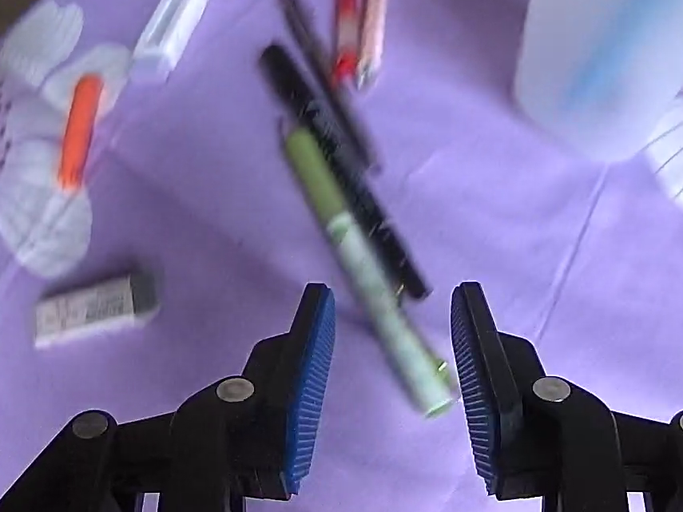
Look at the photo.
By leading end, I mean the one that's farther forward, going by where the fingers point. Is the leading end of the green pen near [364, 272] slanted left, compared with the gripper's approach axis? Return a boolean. true
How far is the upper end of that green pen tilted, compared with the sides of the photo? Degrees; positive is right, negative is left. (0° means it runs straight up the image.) -28
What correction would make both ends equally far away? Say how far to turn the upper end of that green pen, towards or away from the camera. turn it towards the camera by 23 deg
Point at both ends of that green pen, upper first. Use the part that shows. [292, 129] and [440, 413]
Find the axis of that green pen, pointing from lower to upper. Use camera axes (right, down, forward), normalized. (-0.41, -0.82, 0.39)
